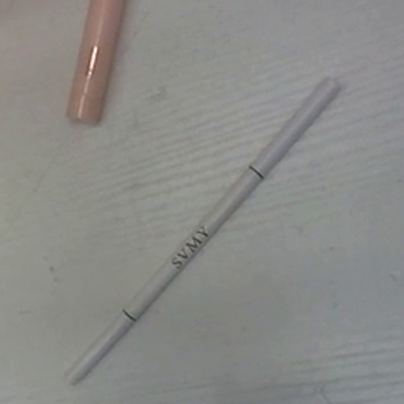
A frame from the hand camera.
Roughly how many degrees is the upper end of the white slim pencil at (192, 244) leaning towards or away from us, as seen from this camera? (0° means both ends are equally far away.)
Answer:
4 degrees towards us.
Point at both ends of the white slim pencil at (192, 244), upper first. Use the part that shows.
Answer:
(338, 81) and (69, 381)
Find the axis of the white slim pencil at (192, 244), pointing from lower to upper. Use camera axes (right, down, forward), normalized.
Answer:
x=0.66, y=-0.75, z=-0.01
